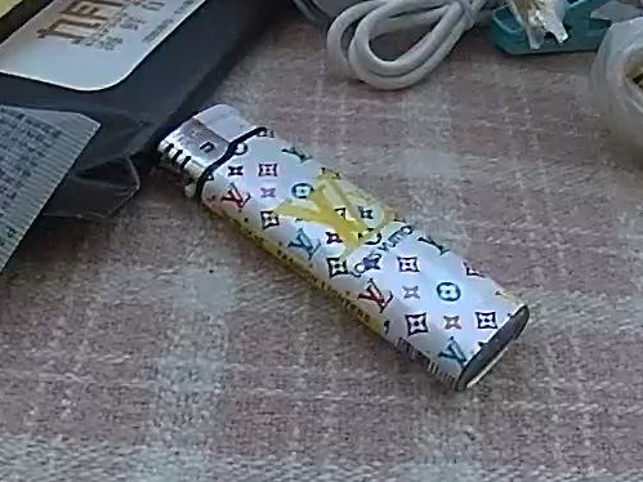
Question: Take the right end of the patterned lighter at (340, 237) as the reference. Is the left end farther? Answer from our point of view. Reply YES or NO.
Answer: YES

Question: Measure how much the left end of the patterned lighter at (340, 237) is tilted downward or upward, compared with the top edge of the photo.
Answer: 36 degrees up

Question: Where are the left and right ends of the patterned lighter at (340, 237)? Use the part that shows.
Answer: (174, 123) and (503, 358)

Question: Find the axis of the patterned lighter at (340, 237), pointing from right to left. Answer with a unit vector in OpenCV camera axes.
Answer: [-0.73, -0.53, 0.44]

